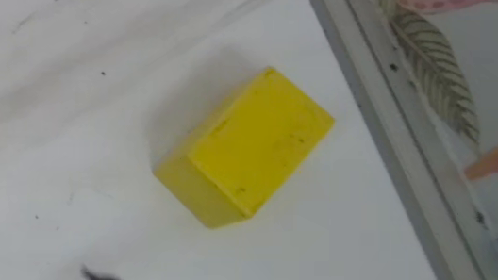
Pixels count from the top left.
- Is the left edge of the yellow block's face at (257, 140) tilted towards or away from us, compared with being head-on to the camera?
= towards
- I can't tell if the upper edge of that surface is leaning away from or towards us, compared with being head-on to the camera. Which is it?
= away
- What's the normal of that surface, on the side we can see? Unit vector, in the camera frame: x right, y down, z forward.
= x=0.48, y=-0.32, z=-0.82
